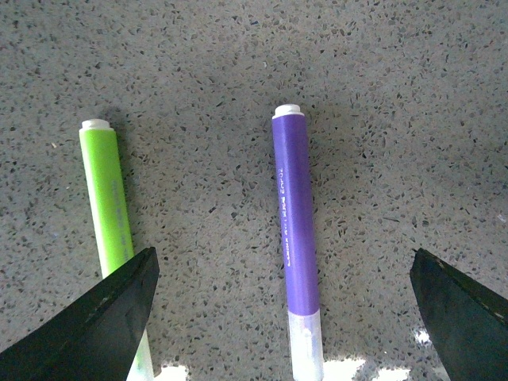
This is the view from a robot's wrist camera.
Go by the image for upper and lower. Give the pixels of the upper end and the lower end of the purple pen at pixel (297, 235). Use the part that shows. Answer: (288, 104) and (307, 380)
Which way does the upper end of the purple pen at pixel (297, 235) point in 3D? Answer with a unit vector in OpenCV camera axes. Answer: [-0.07, -1.00, 0.01]
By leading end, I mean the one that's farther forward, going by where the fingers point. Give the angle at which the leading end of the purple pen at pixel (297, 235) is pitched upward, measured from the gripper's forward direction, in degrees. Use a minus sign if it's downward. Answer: 60
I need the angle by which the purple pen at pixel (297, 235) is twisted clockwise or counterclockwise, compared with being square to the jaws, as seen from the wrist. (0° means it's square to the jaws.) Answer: 6 degrees counterclockwise
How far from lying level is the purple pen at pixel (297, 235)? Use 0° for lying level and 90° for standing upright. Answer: 0 degrees
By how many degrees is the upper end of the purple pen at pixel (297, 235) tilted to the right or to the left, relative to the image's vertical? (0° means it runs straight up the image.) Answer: 4 degrees to the left
